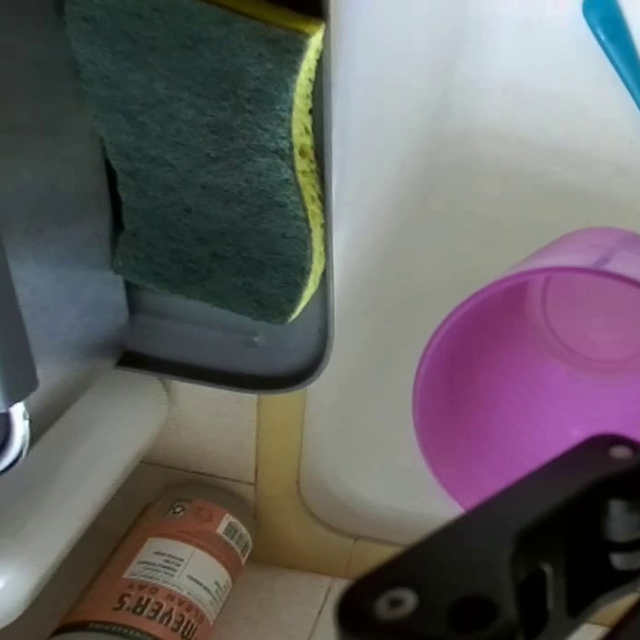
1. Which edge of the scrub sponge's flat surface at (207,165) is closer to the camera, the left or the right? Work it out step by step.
Normal (right, down, forward): (-0.34, 0.54, -0.77)
Result: Right.
